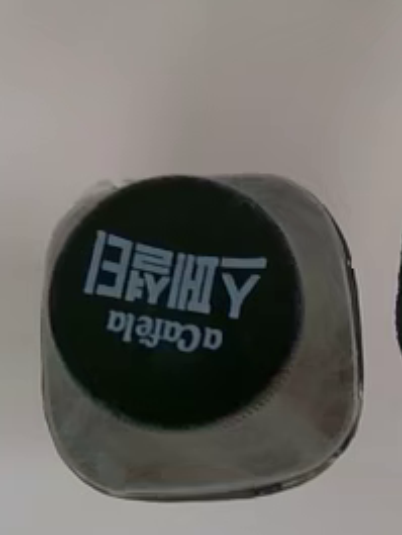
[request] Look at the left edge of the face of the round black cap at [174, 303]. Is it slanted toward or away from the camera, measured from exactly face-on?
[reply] Away.
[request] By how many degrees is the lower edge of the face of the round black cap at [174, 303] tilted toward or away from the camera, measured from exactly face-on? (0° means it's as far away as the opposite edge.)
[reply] Toward by 8°.
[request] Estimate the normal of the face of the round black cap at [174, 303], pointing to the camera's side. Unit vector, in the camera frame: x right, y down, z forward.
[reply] (-0.11, -0.17, -0.98)
